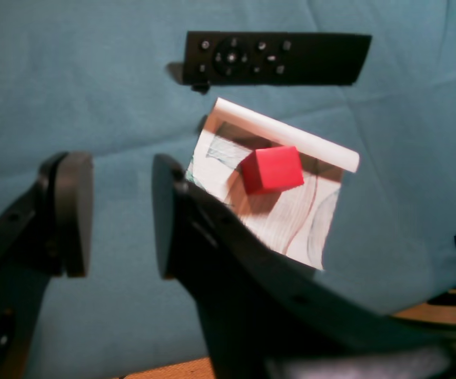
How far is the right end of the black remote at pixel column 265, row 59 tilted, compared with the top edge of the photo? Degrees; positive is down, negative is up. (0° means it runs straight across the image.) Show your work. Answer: Ends: right column 364, row 61; left column 184, row 58
Result: 1
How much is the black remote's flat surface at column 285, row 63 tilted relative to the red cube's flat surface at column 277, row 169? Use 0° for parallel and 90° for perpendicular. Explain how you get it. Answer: Normal (right, down, forward): (0.31, 0.51, -0.80)
Other normal: (0.30, -0.11, -0.95)
Result: 37°
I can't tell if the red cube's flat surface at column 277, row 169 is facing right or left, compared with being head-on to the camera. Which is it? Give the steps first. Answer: Normal (right, down, forward): (0.30, -0.11, -0.95)
Result: right
